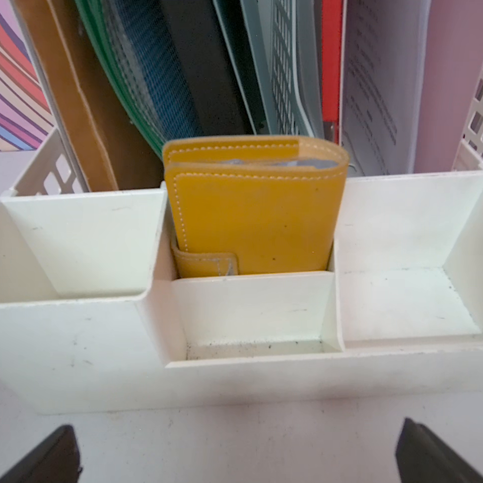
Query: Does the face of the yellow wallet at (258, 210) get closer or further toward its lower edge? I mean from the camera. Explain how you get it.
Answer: Normal (right, down, forward): x=-0.06, y=0.63, z=-0.78
Result: Further
